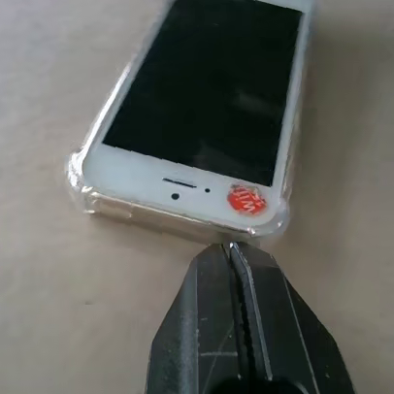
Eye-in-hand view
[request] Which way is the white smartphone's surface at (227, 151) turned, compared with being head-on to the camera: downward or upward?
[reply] Up
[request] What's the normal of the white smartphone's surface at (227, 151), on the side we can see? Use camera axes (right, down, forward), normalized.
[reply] (0.06, -0.53, -0.84)
